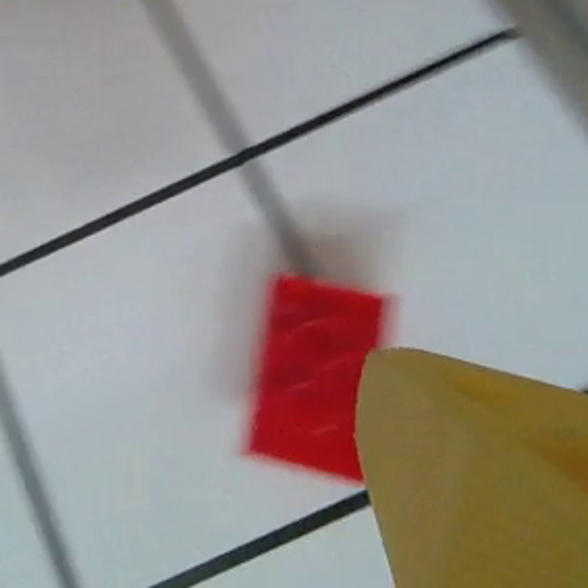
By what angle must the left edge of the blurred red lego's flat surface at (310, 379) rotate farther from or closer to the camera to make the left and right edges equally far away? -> turn it farther from the camera by 7 deg
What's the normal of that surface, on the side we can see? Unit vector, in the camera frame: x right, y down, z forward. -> (0.10, -0.15, -0.98)
